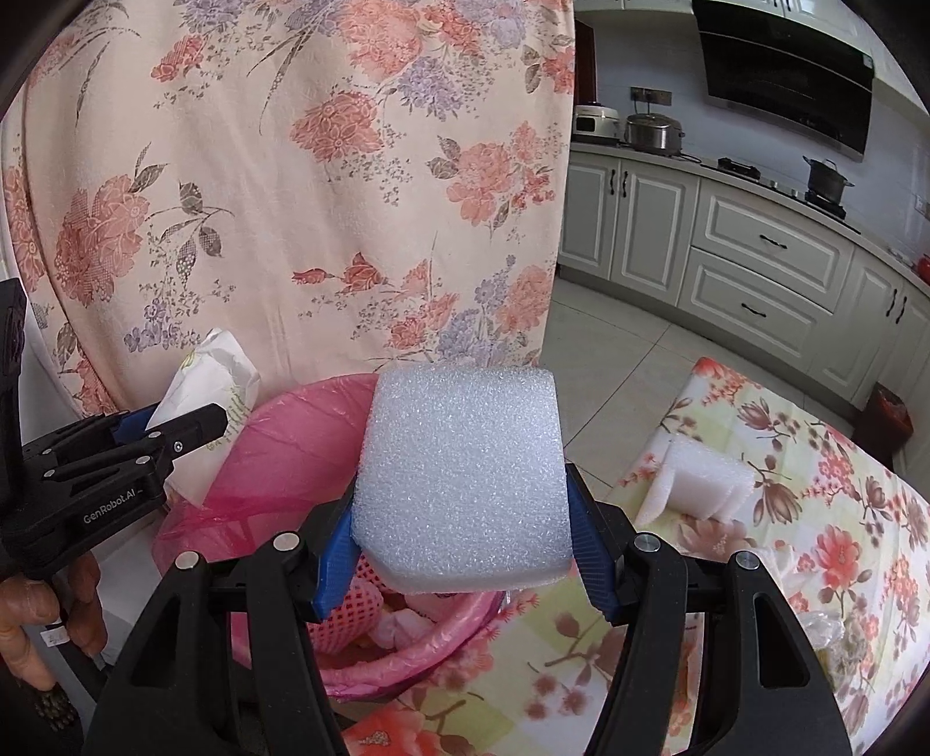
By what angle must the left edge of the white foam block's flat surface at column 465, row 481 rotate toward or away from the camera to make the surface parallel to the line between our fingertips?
Turn it 2 deg toward the camera

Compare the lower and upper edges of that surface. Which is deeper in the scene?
Upper

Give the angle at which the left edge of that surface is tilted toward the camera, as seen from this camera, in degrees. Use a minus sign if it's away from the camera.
-2

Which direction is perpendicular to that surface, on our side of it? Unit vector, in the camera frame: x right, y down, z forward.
[-0.04, -0.63, -0.77]

